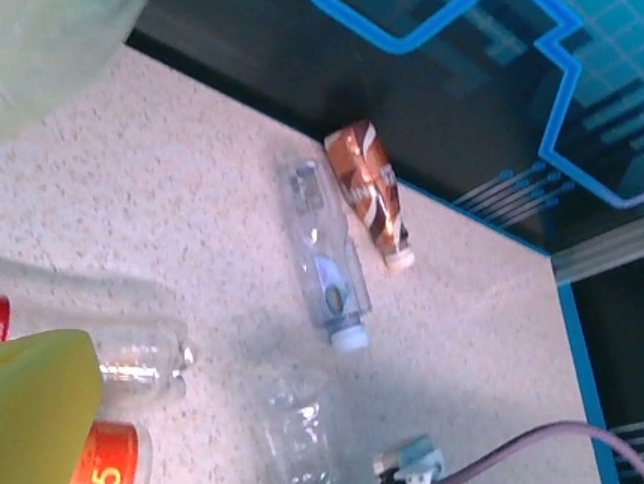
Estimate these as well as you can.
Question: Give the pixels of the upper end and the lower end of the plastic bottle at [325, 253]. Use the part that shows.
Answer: [302, 160] and [350, 351]

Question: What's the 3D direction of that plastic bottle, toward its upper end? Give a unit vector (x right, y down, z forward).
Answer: [-0.24, -0.95, 0.21]

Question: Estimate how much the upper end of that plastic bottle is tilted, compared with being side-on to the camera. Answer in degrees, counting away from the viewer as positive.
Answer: 11

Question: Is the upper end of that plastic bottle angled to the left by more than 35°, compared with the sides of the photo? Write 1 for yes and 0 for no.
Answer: 0

